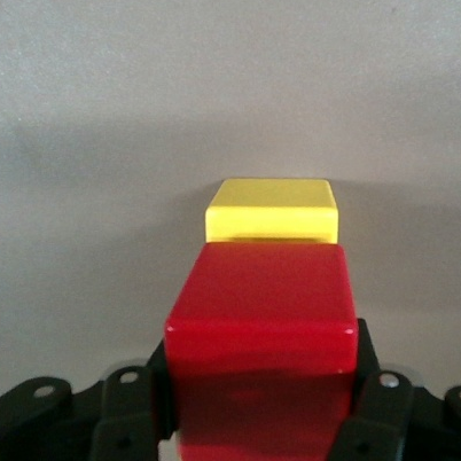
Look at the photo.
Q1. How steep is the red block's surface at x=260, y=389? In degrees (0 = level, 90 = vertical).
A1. 2 deg

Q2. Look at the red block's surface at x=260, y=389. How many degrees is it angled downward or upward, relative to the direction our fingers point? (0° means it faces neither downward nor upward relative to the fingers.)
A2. 11 deg downward

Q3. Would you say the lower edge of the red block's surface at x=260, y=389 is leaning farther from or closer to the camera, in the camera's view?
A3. farther from the camera

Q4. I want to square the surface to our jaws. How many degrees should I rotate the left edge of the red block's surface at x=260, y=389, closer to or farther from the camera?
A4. 0 deg

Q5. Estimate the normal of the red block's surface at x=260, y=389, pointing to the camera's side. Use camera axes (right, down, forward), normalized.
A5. [-0.14, 0.35, -0.93]

